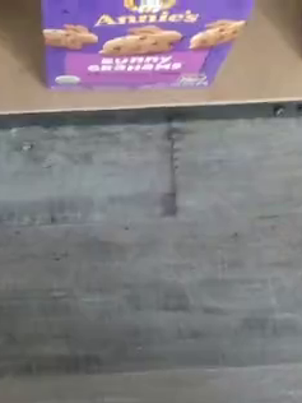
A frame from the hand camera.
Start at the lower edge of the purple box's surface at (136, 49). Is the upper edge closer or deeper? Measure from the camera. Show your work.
Normal (right, down, forward): x=0.02, y=0.98, z=-0.19
Result: closer
